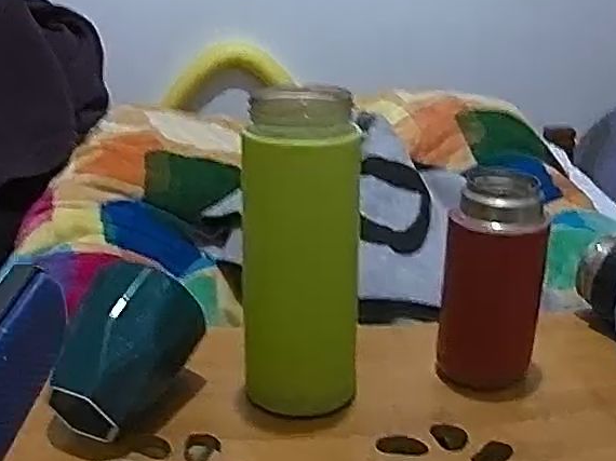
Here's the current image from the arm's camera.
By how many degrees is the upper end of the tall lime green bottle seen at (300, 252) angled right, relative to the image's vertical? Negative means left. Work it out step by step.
Ends: upper (303, 86); lower (299, 417)
Result: 1
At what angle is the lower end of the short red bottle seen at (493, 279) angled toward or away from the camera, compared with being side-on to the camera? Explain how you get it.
Ends: lower (476, 389); upper (507, 167)
Axis, upper to lower (right, down, forward): x=-0.05, y=0.95, z=0.32
Result: 22 degrees away from the camera.
